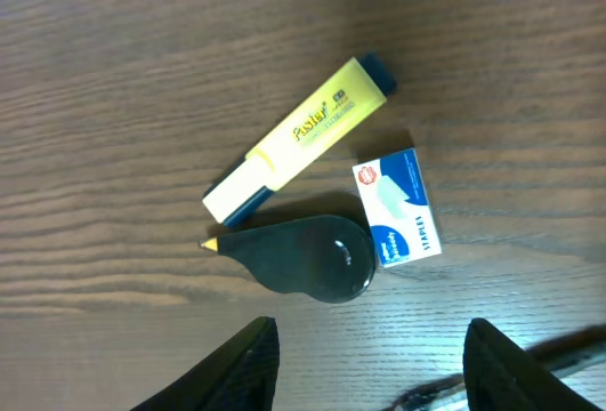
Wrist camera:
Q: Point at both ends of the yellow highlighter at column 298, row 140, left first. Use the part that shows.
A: column 213, row 216 and column 383, row 65
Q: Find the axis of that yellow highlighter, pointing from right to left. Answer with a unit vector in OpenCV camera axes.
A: [-0.72, 0.61, 0.32]
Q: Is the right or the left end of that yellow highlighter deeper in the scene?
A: Left
